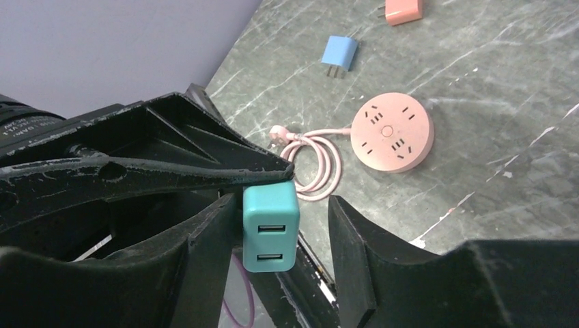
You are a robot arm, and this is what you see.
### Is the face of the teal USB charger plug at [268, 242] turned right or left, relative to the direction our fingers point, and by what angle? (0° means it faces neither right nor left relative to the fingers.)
4° right

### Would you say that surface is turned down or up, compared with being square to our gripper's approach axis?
up

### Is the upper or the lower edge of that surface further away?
lower

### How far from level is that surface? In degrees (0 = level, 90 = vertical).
51°

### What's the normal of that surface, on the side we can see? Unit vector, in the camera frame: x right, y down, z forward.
x=0.04, y=0.45, z=-0.89

